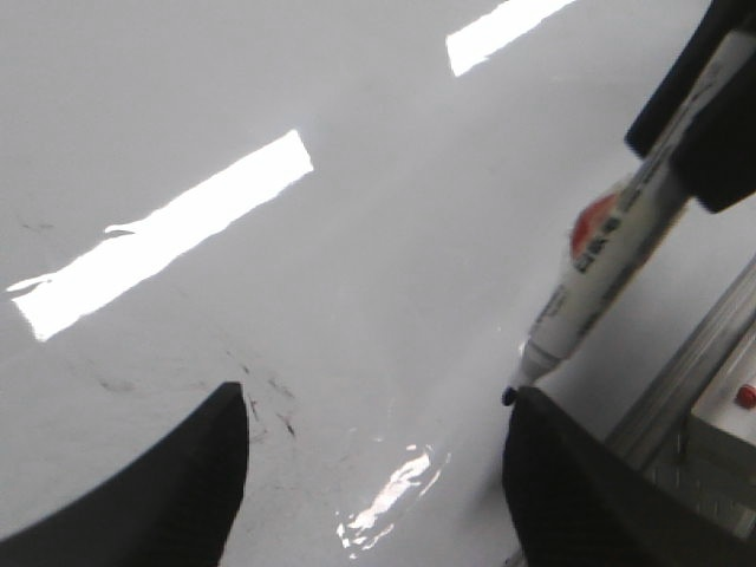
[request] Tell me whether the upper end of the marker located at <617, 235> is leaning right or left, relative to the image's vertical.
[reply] right
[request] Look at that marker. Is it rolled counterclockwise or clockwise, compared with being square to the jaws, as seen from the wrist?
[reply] clockwise
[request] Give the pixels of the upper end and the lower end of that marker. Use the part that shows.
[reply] <739, 30> and <513, 409>
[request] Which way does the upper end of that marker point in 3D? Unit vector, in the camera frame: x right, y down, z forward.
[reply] (0.39, -0.85, -0.35)
